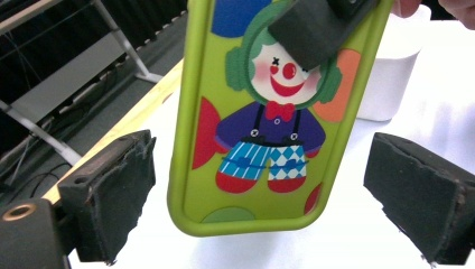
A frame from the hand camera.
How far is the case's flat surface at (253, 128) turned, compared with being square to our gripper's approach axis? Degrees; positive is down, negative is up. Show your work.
Normal (right, down, forward): x=0.23, y=0.33, z=-0.91
Fingers: x=0.00, y=-0.30, z=0.95
Result: 3
